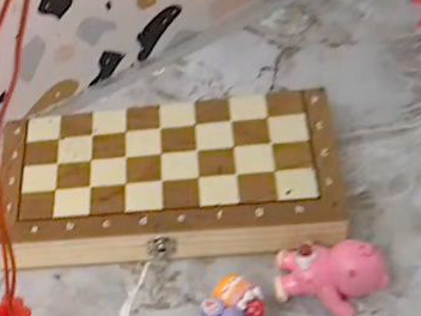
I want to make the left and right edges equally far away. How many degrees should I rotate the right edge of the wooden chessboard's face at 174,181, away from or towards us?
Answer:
turn it away from us by 4°
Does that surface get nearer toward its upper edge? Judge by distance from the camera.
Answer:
no
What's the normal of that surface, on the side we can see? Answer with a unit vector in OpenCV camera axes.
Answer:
[-0.02, -0.71, -0.71]
